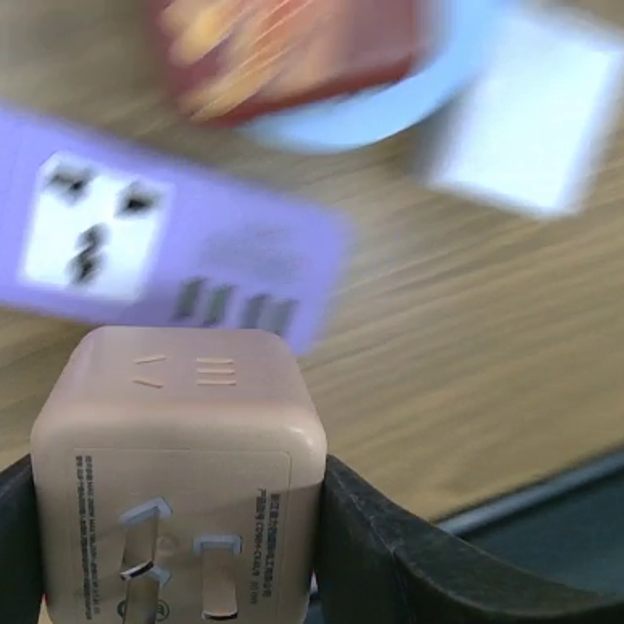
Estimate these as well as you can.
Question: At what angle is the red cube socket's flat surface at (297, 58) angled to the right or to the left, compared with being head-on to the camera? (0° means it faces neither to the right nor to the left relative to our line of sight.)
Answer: to the right by 18 degrees

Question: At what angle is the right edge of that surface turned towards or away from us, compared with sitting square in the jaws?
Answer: away from us by 10 degrees

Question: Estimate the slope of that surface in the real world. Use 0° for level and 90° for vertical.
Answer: 9 degrees

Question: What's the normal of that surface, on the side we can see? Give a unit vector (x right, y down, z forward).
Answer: x=0.32, y=0.37, z=-0.87

